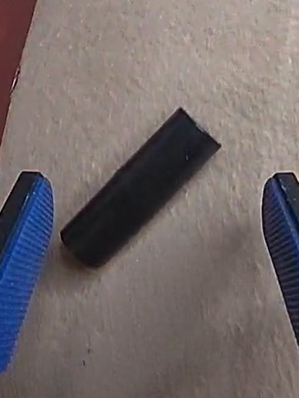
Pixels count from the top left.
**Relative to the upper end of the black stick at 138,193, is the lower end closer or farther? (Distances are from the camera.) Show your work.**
Ends: lower 73,259; upper 202,125
Axis, upper to lower (right, down, forward): [-0.67, 0.71, 0.24]
Result: Farther

